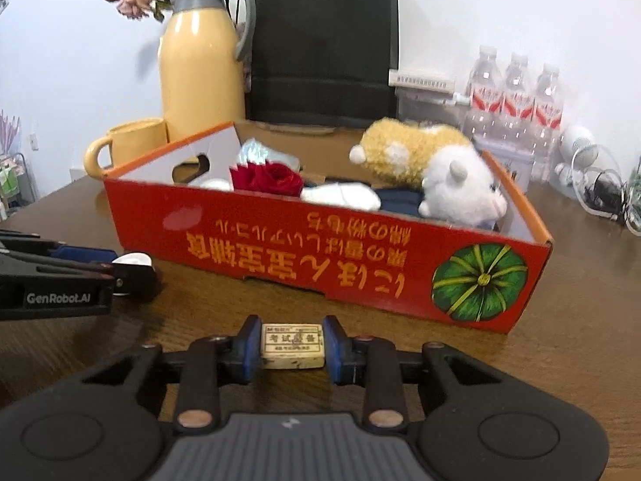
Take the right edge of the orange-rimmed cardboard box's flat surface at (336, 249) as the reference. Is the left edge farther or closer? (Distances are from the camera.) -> Farther.
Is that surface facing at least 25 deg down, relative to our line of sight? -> Yes.
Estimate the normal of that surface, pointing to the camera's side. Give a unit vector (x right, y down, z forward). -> (-0.27, 0.52, -0.81)
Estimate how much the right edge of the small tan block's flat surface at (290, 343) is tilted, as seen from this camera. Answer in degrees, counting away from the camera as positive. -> 4
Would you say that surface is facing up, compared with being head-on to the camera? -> Yes.
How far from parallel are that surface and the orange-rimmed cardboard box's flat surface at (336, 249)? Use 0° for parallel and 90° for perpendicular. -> 88 deg.
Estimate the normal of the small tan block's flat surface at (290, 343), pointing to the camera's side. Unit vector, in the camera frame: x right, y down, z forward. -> (0.11, -0.80, -0.59)
